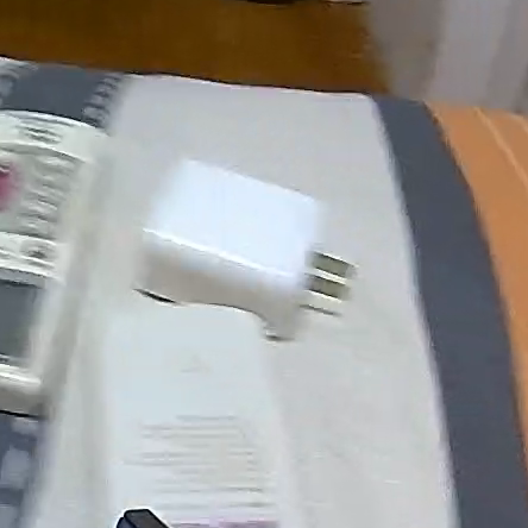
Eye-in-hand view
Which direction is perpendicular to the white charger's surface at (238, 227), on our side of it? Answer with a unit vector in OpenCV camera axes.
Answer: [0.20, -0.69, -0.69]
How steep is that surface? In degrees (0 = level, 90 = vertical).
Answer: 6 degrees
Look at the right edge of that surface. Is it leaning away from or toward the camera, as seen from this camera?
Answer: away from the camera
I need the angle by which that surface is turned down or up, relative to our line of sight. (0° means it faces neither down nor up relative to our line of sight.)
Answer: 47 degrees up
